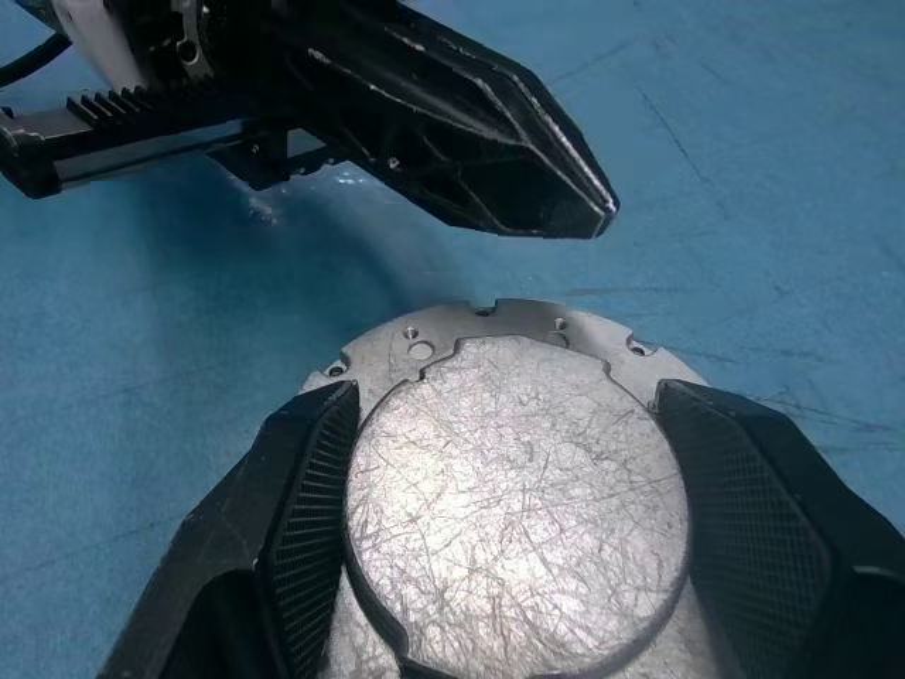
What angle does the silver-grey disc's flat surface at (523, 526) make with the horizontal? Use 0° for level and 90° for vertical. 6 deg
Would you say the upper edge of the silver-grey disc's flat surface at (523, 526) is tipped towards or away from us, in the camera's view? away
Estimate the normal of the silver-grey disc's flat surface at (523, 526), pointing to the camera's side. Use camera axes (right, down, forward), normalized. (0.01, -0.64, -0.77)
